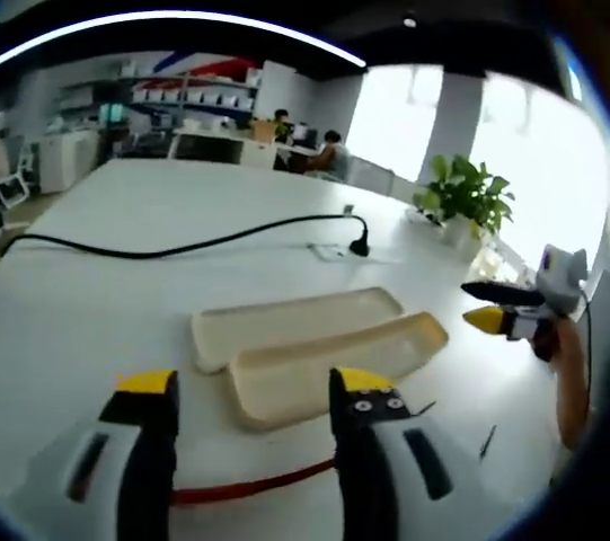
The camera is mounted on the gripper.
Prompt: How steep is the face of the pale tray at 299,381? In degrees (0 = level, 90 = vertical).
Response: 3°

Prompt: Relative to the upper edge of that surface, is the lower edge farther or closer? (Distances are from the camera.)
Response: closer

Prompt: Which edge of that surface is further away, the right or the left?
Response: right

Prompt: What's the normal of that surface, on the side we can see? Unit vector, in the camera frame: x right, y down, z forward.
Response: x=0.26, y=-0.82, z=-0.51

